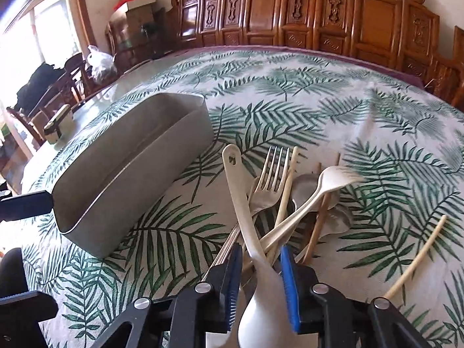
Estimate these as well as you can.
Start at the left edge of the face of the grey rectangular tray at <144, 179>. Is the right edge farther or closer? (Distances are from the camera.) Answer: farther
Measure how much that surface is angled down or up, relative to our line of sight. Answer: 23° down
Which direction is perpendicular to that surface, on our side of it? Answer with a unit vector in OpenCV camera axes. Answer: [0.79, 0.34, -0.51]
